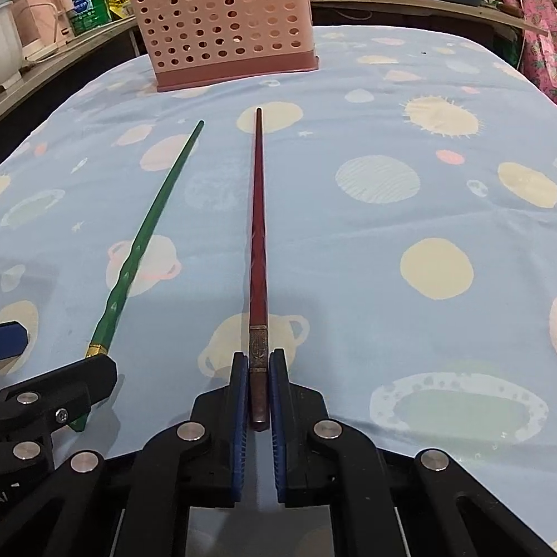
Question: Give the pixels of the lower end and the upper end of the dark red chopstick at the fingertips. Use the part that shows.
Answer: (258,430) and (258,108)

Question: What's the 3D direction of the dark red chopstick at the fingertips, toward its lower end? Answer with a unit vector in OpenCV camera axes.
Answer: [0.04, 0.78, -0.63]

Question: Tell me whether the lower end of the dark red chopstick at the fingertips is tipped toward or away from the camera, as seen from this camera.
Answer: toward

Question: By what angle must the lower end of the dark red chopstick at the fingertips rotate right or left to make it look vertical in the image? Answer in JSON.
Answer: {"turn": "none", "degrees": 0}

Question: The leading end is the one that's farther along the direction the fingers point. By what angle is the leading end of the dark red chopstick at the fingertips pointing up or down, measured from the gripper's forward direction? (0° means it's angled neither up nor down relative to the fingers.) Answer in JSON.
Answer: {"direction": "up", "degrees": 37}

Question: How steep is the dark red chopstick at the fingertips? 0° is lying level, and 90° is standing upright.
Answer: 1°

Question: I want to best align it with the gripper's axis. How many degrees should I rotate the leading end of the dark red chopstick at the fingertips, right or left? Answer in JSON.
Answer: {"turn": "none", "degrees": 0}

